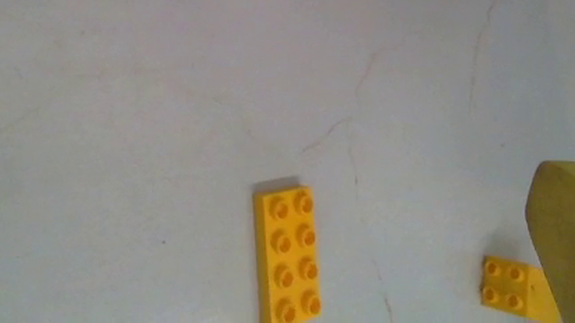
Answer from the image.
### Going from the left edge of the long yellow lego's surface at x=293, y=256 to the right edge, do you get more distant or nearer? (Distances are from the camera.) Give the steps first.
Normal (right, down, forward): x=0.60, y=0.07, z=-0.80
Result: More distant.

